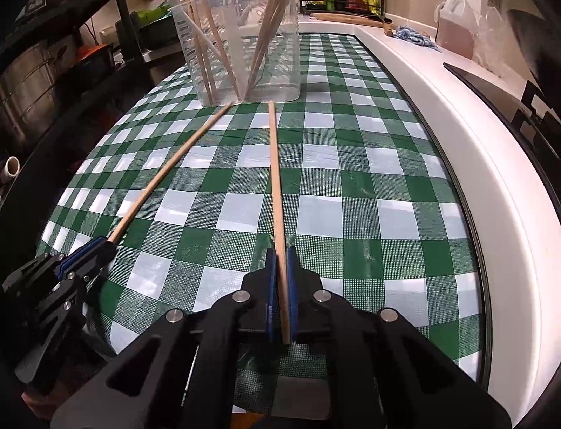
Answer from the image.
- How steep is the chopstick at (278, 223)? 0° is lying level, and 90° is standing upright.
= 1°.
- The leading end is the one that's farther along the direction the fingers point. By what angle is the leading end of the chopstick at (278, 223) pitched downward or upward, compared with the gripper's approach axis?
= Upward by 37°.
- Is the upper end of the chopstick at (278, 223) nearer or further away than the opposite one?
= Further away.
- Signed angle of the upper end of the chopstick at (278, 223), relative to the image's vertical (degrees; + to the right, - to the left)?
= -4
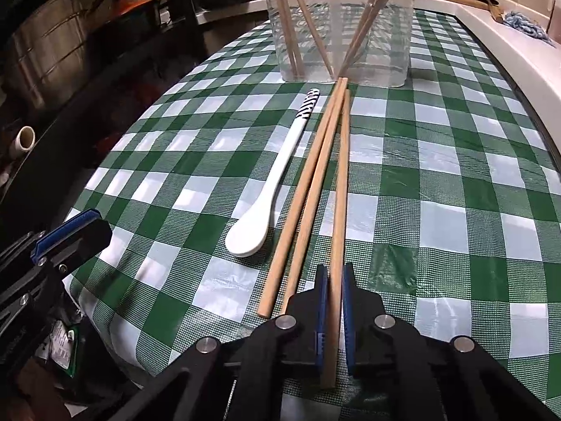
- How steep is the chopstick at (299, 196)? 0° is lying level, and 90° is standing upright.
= 0°.
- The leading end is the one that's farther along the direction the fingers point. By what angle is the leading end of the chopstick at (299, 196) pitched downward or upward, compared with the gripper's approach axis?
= Upward by 41°.
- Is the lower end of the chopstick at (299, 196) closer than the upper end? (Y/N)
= Y
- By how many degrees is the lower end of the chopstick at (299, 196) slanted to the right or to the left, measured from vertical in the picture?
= To the left by 18°.
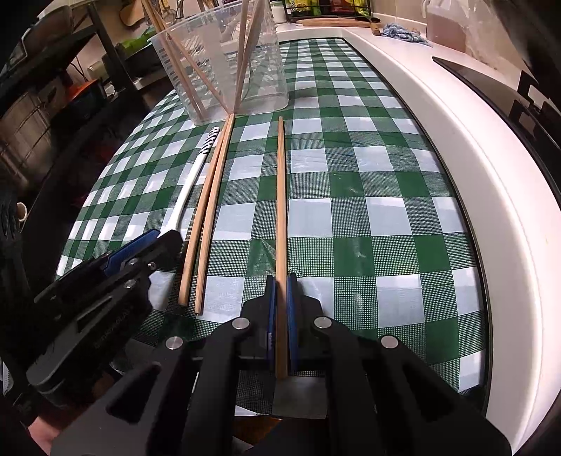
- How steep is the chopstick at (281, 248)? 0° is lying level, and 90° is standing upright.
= 1°.
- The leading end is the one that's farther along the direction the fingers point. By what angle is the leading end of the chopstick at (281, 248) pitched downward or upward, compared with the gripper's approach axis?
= Upward by 43°.
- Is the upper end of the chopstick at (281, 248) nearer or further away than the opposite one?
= Further away.
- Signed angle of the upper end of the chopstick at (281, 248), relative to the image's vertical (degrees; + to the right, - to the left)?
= 0
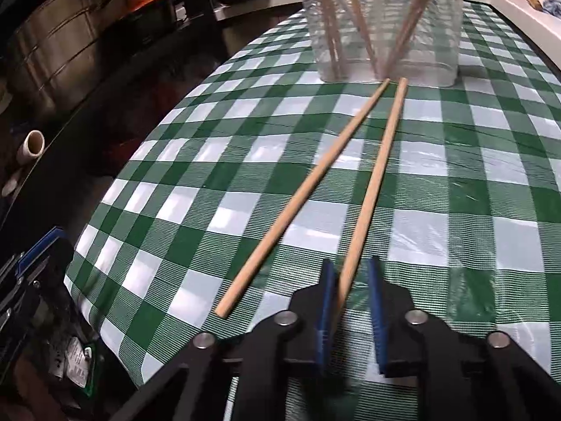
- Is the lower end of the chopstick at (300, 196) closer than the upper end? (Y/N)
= Y
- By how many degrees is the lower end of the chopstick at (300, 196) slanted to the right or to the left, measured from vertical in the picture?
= To the left by 36°.
